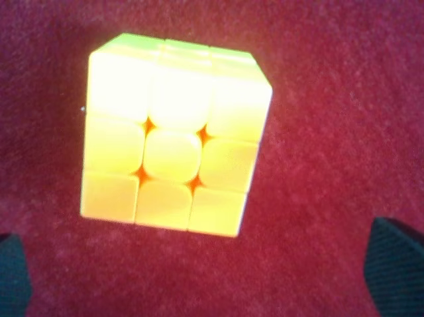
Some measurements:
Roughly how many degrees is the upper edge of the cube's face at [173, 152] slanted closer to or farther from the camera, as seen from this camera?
Closer to the camera by 22°
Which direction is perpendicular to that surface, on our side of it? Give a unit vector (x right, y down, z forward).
(0.03, 0.38, -0.92)
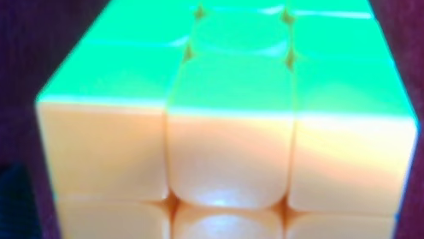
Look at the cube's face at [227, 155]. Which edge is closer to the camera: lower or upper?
The upper edge
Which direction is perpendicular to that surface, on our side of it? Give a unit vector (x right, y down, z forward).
(-0.10, 0.58, -0.81)
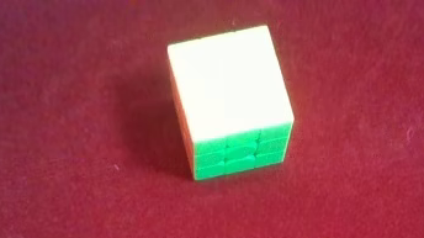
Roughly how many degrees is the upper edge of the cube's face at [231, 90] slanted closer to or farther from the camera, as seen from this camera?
Farther from the camera by 27°
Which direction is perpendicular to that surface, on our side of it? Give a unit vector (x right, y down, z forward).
(0.02, -0.43, -0.90)
